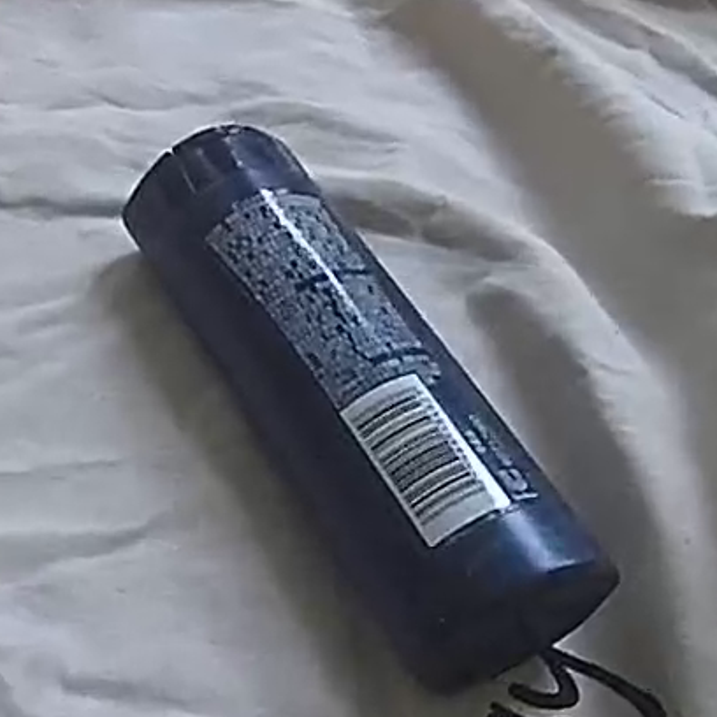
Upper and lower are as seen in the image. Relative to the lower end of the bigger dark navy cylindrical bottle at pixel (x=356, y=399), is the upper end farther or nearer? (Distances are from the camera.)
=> farther
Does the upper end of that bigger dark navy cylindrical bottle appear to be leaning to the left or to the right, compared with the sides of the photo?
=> left
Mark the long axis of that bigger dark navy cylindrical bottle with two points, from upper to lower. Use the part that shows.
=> (x=178, y=144) and (x=532, y=657)
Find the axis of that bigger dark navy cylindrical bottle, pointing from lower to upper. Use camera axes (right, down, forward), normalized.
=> [-0.48, -0.67, 0.57]
